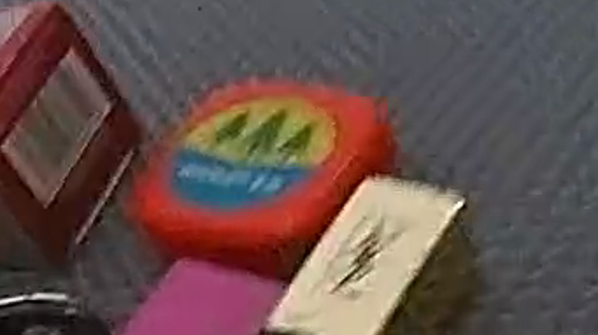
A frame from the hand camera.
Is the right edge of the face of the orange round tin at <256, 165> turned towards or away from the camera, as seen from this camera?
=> Towards
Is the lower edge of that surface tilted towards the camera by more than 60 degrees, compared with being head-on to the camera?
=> No
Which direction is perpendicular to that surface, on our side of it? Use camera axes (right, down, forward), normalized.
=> (-0.26, -0.71, -0.66)
